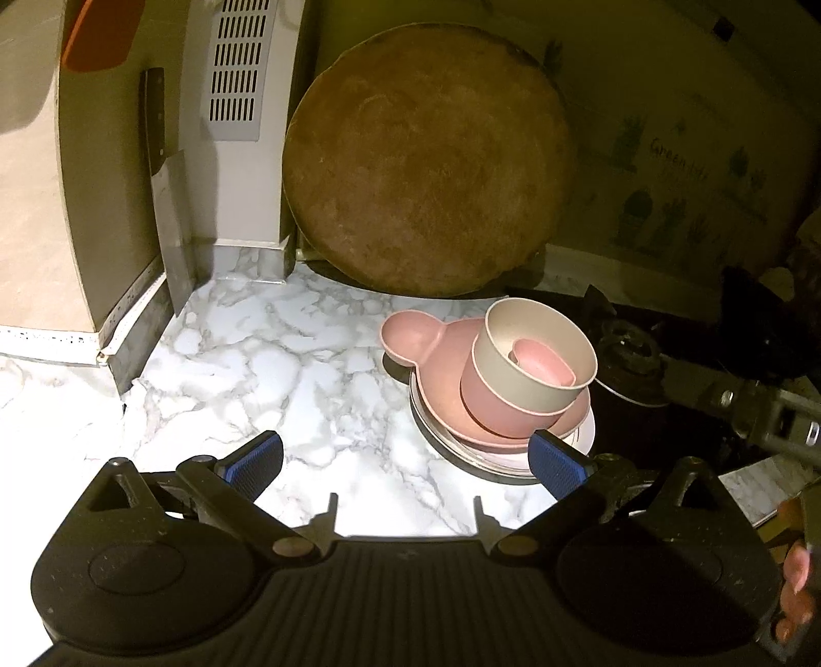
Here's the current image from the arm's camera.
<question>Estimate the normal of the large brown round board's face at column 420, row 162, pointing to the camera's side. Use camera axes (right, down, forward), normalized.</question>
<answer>x=0.10, y=0.65, z=-0.75</answer>
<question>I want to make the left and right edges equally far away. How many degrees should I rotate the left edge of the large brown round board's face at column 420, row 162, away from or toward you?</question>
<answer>turn it 7° away from me</answer>
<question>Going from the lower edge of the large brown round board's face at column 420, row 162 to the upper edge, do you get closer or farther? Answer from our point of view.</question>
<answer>closer</answer>
